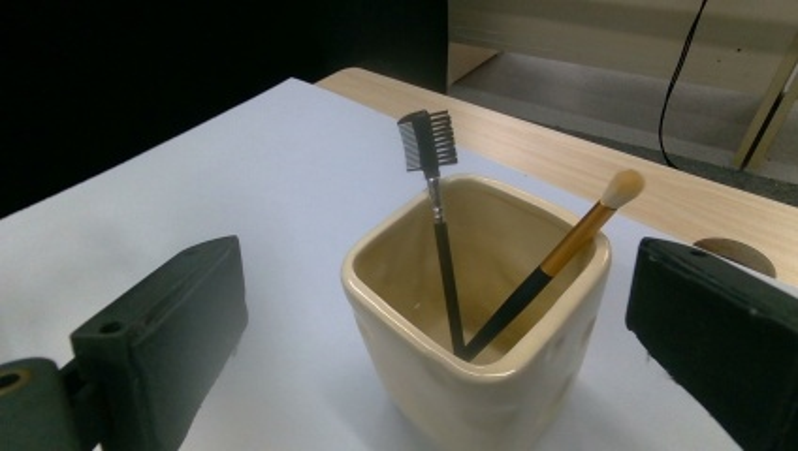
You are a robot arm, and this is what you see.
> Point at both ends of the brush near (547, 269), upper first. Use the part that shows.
(637, 172) and (464, 358)
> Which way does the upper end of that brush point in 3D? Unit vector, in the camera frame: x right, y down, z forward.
(0.44, -0.73, -0.52)
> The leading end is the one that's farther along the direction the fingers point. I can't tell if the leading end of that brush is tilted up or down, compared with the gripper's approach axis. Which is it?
Down
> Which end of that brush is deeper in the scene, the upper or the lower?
Lower
